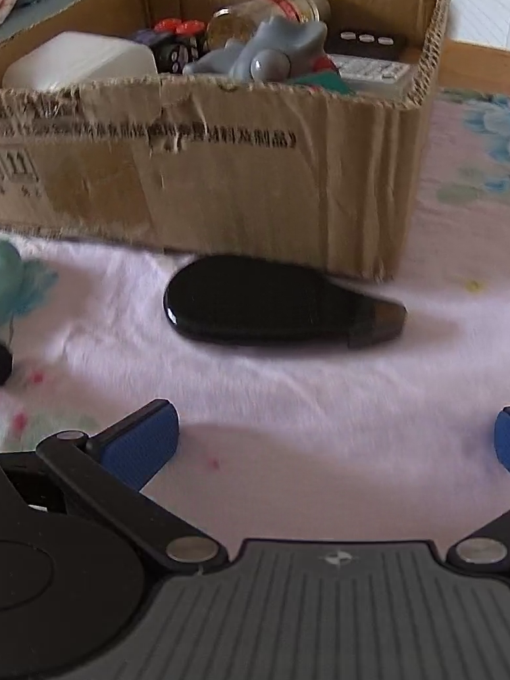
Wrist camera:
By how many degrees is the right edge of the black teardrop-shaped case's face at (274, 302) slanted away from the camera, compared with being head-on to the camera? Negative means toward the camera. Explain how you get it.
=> Normal (right, down, forward): [-0.11, -0.56, -0.82]
Result: -5
